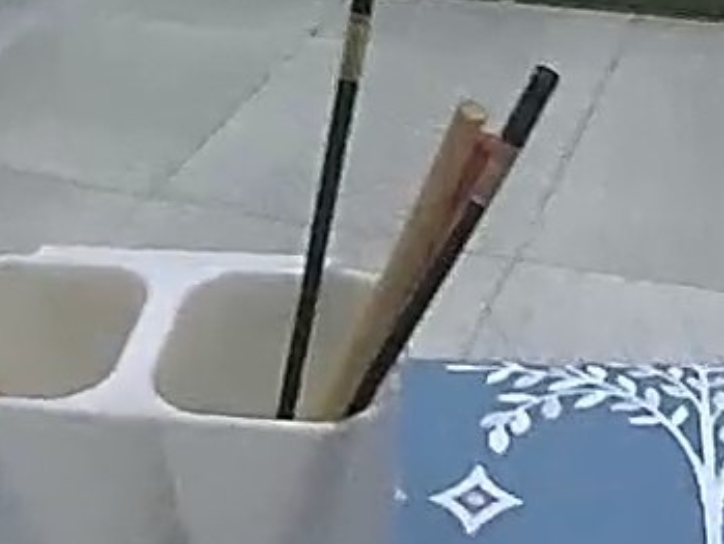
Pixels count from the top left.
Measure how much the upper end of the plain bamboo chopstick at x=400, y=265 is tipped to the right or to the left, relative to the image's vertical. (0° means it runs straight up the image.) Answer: right by 28 degrees
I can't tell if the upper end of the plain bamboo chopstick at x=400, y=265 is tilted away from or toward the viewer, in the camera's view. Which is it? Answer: toward
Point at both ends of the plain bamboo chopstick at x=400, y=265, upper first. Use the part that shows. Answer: x=483, y=108 and x=316, y=421
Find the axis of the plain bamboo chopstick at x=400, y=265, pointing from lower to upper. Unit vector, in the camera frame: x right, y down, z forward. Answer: x=0.32, y=-0.63, z=-0.71
